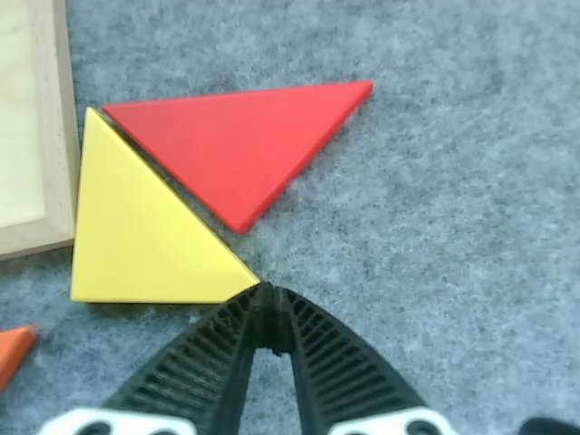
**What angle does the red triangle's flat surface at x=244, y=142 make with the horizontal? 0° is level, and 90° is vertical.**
2 degrees.

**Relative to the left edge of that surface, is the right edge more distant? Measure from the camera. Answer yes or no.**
No.

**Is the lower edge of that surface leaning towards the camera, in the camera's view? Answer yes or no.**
Yes.

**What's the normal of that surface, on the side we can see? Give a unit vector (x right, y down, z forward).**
(-0.14, -0.18, -0.97)

